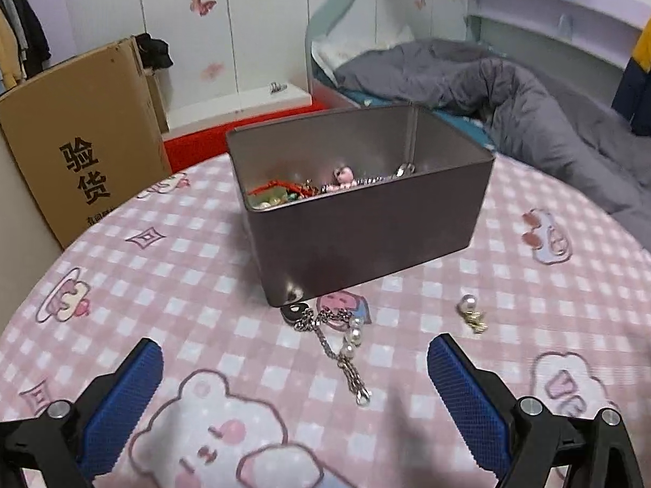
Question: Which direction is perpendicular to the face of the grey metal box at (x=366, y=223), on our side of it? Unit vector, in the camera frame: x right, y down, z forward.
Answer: x=0.35, y=0.65, z=-0.68

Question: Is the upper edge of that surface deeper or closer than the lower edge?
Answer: closer

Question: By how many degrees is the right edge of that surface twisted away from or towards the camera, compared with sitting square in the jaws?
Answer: away by 16°

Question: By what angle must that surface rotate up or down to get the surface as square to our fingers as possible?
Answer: turn it up by 27°

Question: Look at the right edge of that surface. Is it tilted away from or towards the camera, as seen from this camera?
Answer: away

